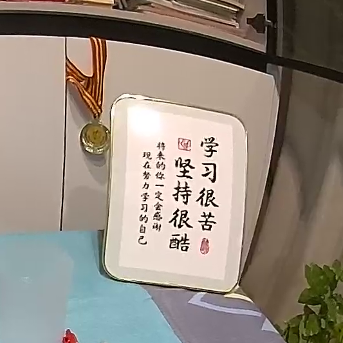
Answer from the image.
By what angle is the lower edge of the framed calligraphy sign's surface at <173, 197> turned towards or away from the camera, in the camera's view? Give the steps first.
Normal (right, down, forward): (0.25, -0.15, -0.96)
Result: 5 degrees towards.

